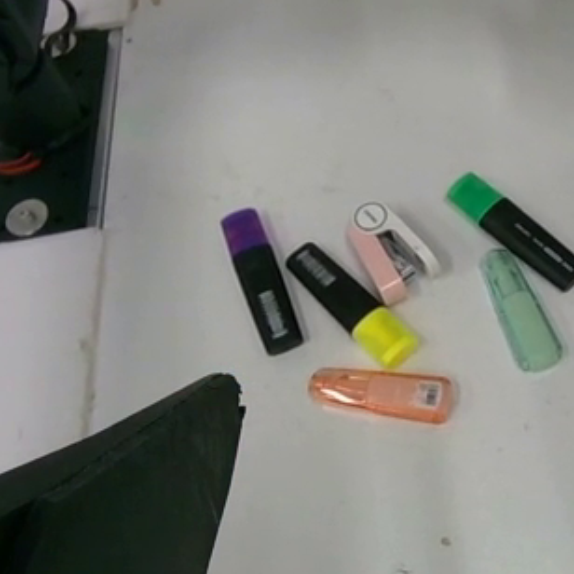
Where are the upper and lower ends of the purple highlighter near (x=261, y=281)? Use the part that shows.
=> (x=235, y=212) and (x=287, y=350)
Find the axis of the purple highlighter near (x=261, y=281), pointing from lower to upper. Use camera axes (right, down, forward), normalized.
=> x=-0.31, y=-0.81, z=0.50
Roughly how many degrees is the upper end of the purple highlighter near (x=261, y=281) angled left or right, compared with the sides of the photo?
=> Left by 21°.
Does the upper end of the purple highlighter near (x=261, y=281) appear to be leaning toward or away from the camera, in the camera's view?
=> Away from the camera.
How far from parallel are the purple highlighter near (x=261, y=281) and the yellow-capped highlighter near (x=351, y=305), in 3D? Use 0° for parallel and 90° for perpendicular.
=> 19°.
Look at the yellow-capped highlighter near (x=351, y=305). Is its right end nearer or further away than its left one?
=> Nearer.
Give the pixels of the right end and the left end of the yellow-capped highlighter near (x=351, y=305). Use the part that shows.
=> (x=406, y=359) and (x=296, y=250)
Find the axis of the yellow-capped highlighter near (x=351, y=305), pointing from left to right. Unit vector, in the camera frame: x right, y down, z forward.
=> x=0.57, y=0.60, z=-0.56
